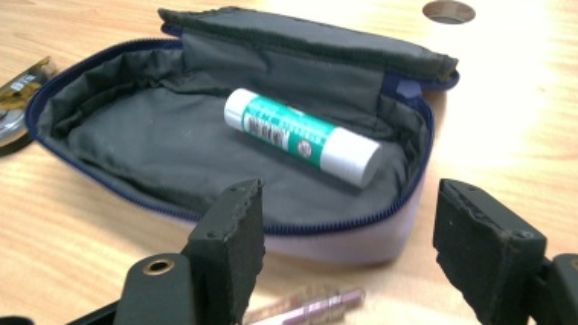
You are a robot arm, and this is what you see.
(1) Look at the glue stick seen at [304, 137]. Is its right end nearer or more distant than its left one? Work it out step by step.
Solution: Ends: right [378, 171]; left [225, 102]
Axis, left to right (right, down, forward): [0.80, 0.39, -0.46]
Result: Nearer
